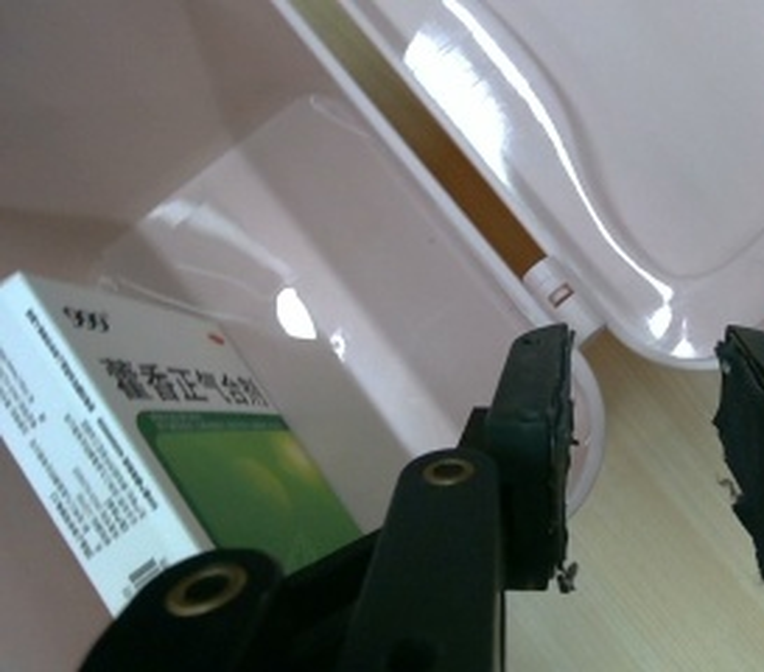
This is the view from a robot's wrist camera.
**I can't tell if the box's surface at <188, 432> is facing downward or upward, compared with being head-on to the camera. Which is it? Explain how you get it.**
Normal (right, down, forward): x=0.77, y=-0.61, z=-0.19
Result: Up.

